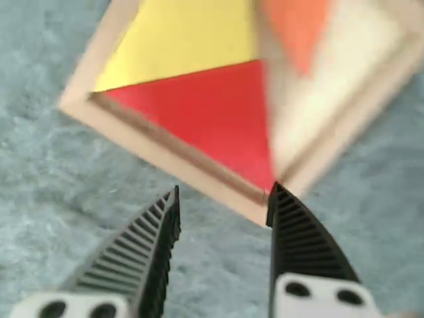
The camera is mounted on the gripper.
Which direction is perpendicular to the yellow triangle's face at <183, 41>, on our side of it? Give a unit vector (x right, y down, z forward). [0.05, 0.47, -0.88]
